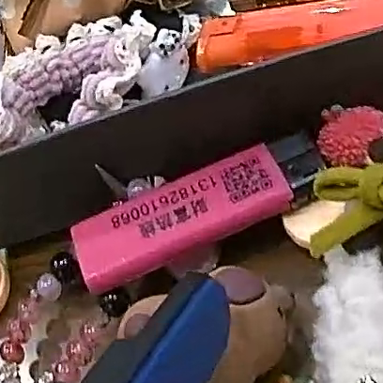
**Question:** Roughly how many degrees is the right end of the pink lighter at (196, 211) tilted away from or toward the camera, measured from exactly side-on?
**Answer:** away from the camera by 1 degree

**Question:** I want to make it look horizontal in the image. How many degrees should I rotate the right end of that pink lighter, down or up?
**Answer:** turn it down by 24 degrees

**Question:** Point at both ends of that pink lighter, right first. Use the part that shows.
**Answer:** (318, 156) and (76, 265)

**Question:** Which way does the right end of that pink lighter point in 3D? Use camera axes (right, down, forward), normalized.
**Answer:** x=0.92, y=-0.40, z=0.02

